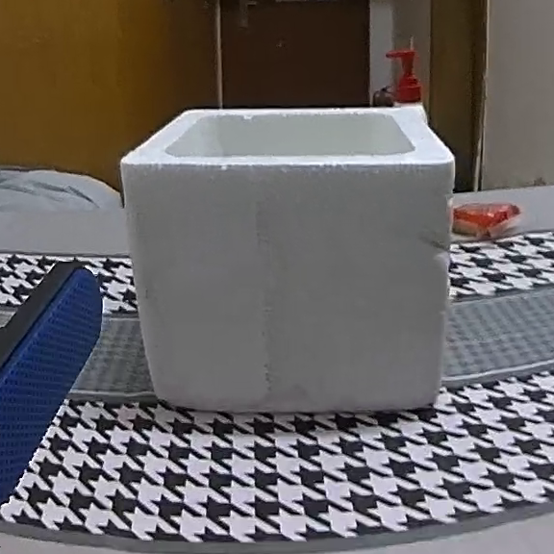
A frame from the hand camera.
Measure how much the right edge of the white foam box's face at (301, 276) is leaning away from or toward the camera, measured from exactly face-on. 1 degree toward the camera
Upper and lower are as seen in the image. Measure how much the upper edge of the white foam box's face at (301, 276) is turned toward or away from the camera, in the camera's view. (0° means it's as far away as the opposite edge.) 26 degrees toward the camera
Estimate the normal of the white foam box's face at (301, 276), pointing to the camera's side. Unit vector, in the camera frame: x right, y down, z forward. x=-0.06, y=0.43, z=-0.90
